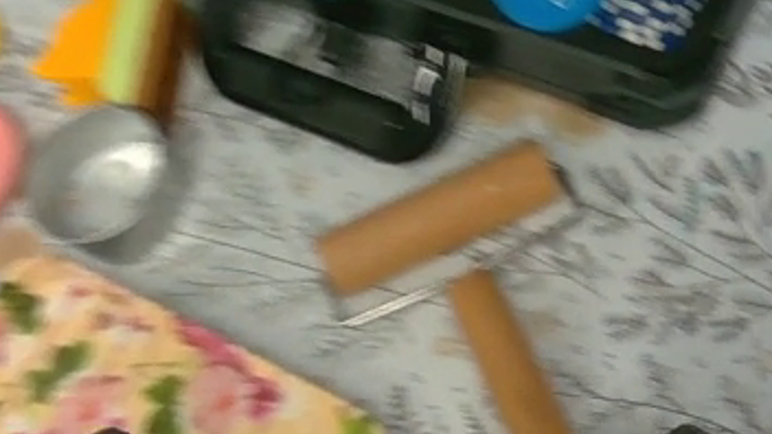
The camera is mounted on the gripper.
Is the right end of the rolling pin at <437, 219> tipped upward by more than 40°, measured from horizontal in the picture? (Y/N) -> N
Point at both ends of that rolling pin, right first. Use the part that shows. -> <553, 162> and <323, 274>
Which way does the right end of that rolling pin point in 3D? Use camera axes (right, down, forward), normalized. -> (0.90, -0.44, -0.02)
